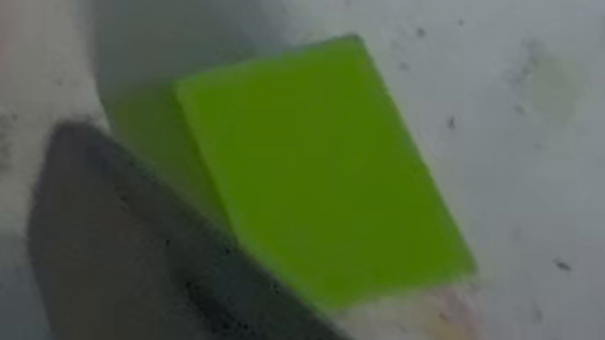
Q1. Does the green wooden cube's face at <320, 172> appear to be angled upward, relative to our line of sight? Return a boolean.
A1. True

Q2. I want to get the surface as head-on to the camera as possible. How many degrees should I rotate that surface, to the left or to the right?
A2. Turn it 26 deg left

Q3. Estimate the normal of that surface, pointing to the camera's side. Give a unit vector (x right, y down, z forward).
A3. x=0.43, y=-0.15, z=-0.89

